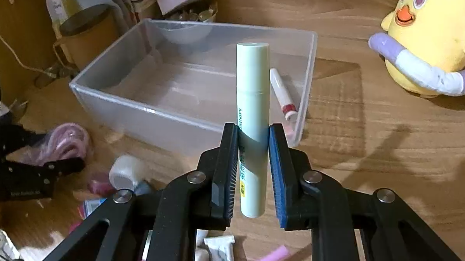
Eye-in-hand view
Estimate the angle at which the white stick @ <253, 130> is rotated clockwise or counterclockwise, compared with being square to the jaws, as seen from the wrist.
counterclockwise by 1°
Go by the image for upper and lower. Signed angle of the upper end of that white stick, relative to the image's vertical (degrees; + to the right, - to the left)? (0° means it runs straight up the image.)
-1
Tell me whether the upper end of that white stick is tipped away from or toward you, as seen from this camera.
toward me
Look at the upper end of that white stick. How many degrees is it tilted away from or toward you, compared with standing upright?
away from me by 24°
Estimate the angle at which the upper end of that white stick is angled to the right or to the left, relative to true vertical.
to the right by 5°
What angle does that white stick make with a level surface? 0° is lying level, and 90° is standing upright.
65°
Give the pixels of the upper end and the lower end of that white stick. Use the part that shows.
<251, 43> and <254, 217>
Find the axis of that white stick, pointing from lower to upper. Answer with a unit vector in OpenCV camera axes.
x=-0.05, y=-0.88, z=-0.46
